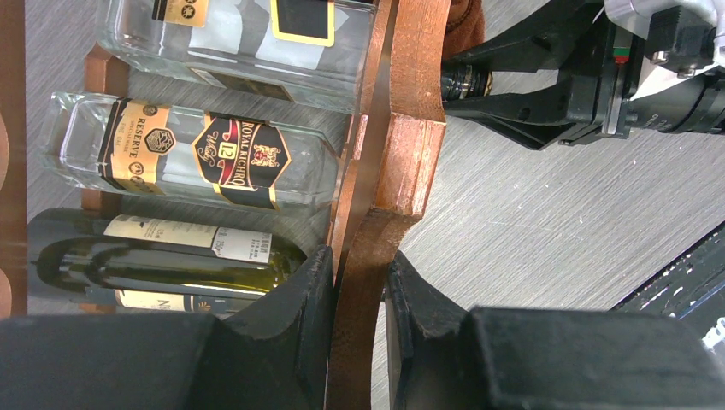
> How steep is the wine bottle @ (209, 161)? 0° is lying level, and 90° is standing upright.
4°
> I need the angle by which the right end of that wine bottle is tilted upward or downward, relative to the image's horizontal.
10° down
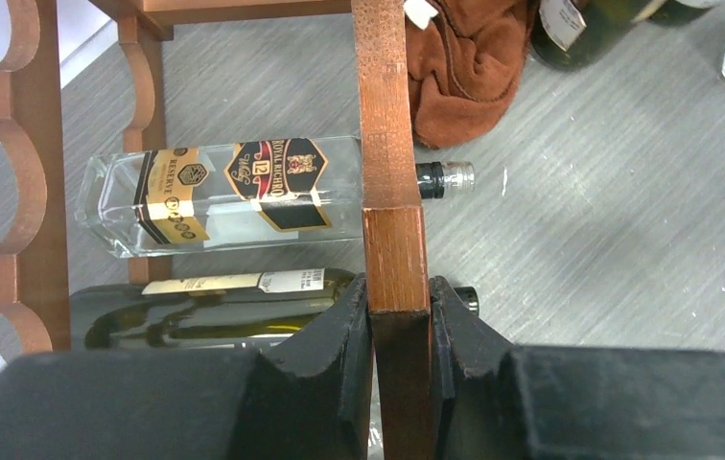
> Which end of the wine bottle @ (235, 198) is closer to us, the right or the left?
right
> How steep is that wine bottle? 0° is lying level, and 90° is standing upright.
0°
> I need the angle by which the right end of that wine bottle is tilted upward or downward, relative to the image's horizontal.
6° up
